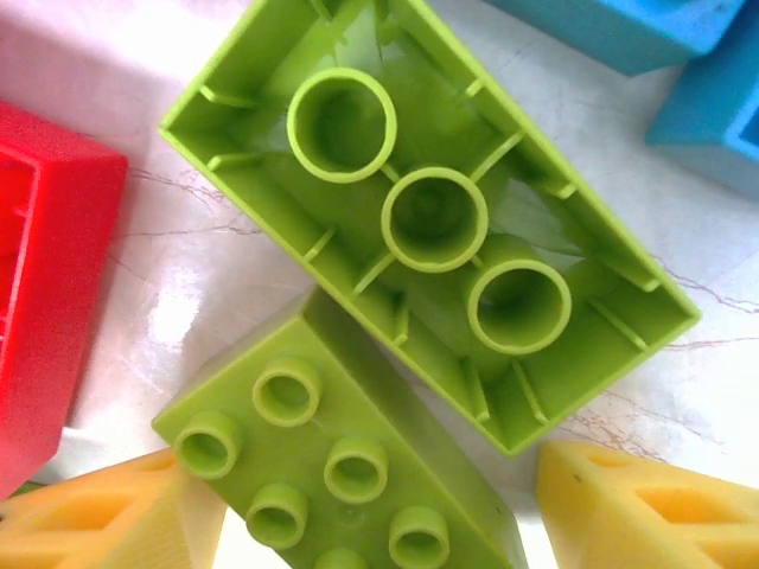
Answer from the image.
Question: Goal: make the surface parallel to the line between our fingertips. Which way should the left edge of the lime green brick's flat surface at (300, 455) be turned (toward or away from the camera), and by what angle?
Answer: Turn it toward the camera by 4°

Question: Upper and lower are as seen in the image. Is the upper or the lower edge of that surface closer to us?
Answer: Upper

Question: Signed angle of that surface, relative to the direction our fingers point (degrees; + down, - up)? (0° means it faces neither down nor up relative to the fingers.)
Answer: -10

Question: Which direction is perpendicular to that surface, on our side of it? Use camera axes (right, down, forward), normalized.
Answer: [-0.07, 0.28, -0.96]

